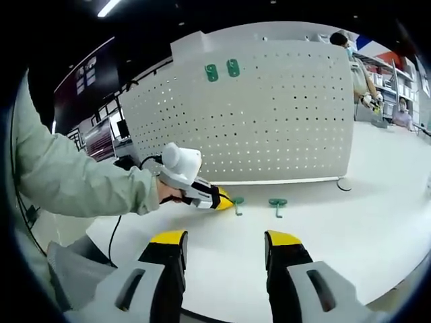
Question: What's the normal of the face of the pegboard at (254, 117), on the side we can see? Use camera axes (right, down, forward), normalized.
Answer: [-0.31, 0.47, -0.83]

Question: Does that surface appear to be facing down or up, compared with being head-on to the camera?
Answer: down

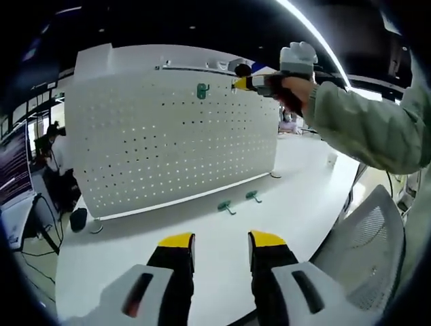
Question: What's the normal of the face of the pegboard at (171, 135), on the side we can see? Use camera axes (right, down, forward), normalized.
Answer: [0.50, 0.30, -0.81]

